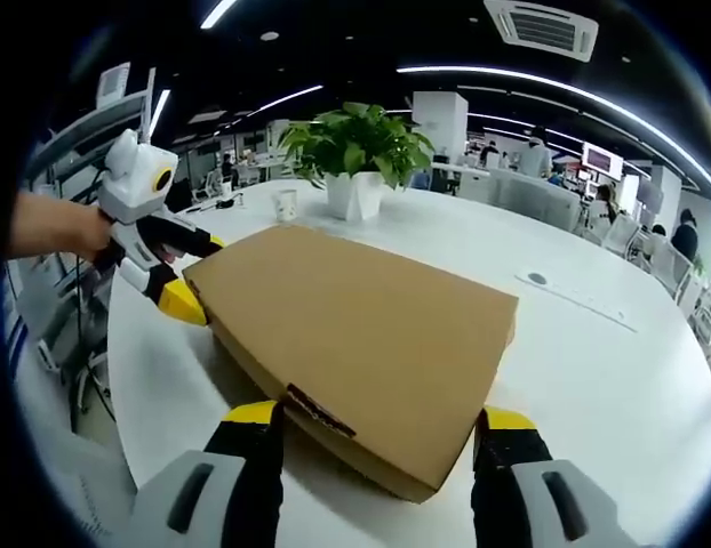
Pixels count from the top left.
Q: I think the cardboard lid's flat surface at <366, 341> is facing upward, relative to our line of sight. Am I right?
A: Yes.
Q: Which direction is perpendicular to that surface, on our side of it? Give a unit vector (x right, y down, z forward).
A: (-0.04, -0.86, -0.51)
